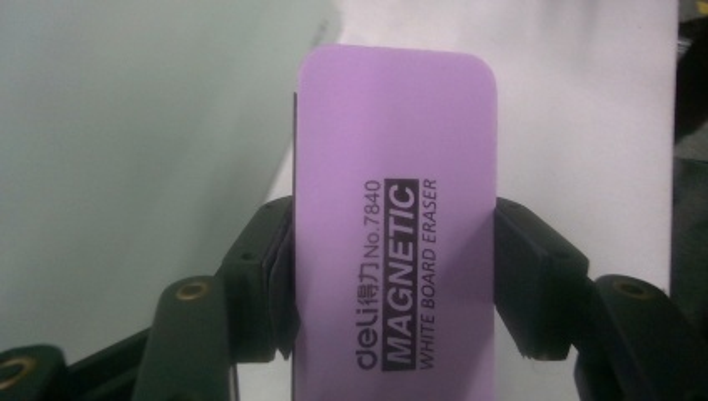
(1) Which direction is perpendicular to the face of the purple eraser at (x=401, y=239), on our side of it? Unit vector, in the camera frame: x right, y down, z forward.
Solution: [0.11, -0.03, -0.99]
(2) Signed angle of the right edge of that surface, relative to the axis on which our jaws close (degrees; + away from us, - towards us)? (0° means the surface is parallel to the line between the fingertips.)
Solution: 6
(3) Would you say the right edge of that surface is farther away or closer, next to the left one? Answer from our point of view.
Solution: farther away
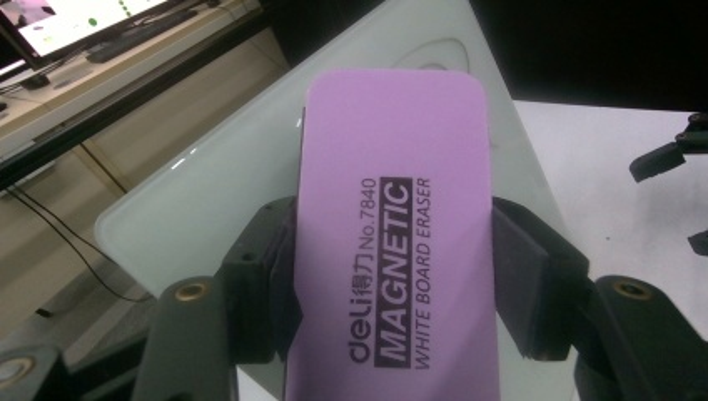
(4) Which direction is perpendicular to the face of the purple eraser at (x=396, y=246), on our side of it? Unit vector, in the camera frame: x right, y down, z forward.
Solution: [0.03, -0.15, -0.99]
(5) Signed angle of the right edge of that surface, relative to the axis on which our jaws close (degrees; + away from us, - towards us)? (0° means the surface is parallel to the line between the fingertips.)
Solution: 1
